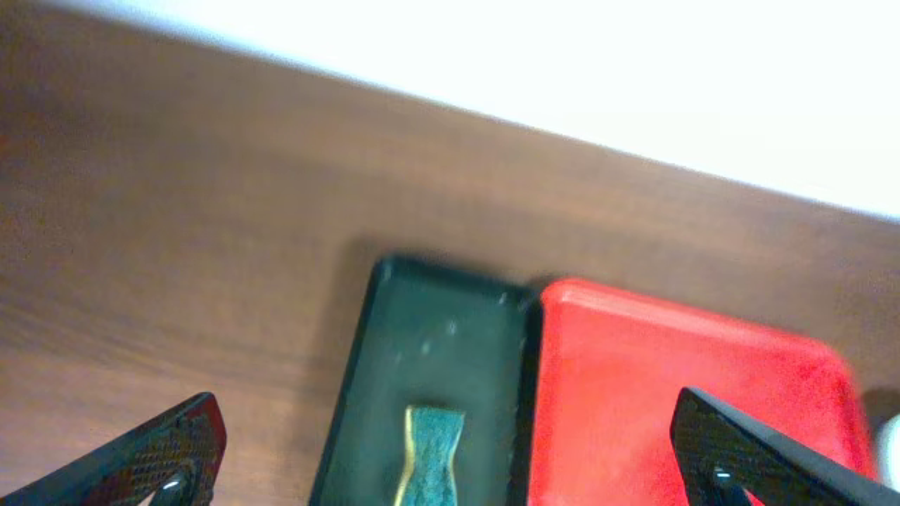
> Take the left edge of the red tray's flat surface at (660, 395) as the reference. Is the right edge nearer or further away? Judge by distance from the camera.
further away
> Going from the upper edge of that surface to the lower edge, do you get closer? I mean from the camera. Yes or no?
yes
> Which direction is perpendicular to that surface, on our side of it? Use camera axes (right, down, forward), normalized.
x=0.20, y=-0.43, z=-0.88
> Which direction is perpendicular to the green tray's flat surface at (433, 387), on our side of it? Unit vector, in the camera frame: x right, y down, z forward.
x=0.20, y=-0.42, z=-0.89
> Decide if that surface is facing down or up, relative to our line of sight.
up
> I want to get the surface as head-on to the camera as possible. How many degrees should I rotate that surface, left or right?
turn it left by 10°
